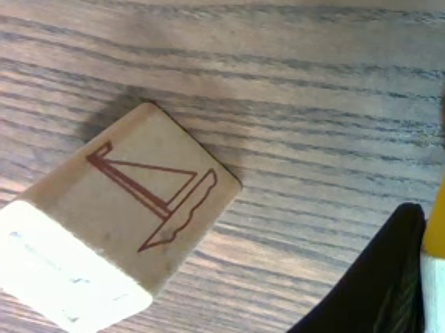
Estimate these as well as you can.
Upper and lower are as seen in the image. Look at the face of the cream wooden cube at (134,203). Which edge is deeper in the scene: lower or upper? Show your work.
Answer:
Normal (right, down, forward): [0.49, -0.33, -0.81]
Result: upper
